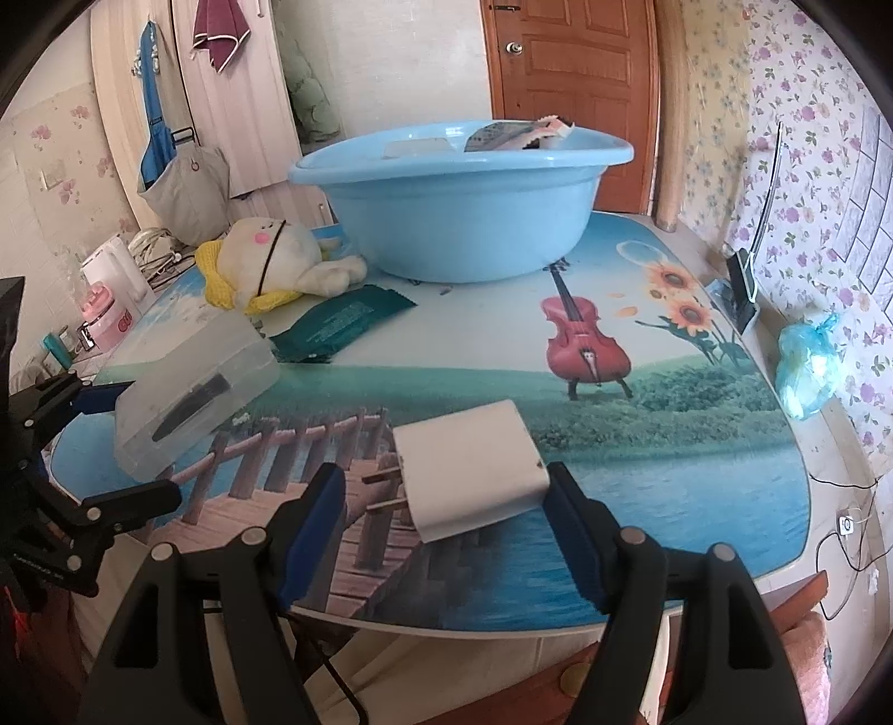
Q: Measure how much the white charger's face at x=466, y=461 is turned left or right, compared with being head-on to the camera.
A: 1 deg left
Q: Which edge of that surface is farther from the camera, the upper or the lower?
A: the upper edge
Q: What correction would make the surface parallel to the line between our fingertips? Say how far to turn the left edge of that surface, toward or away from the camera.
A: turn it 4 deg toward the camera
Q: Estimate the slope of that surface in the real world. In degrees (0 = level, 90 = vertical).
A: 2 deg
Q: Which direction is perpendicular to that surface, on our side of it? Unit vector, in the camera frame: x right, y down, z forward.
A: [-0.06, -0.71, -0.70]
